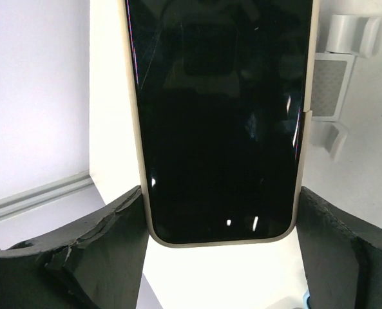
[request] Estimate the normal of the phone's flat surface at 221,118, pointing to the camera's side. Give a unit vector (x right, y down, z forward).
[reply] (-0.11, 0.38, -0.92)
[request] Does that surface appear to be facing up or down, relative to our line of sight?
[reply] Down
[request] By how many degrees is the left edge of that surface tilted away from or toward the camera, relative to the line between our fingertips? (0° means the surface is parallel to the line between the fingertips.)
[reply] Toward the camera by 1°
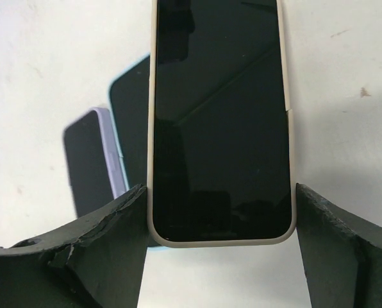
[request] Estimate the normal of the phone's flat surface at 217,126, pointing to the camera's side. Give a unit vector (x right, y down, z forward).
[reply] (-0.13, -0.20, -0.97)
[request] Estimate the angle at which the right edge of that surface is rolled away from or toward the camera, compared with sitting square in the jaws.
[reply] 0°
